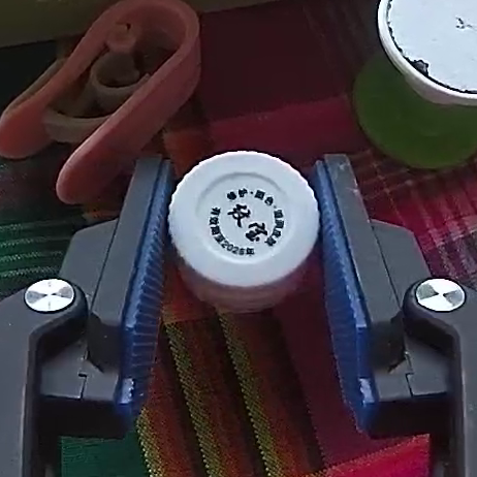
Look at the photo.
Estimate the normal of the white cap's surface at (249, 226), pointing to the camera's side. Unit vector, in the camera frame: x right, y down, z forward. [-0.03, -0.35, -0.94]
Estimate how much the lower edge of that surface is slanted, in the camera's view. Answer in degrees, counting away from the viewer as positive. -22
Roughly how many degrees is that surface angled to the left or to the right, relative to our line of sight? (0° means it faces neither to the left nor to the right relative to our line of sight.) 1° to the left.
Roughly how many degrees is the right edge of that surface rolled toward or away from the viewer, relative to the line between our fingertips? 3° toward the viewer.
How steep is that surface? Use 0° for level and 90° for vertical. 5°.
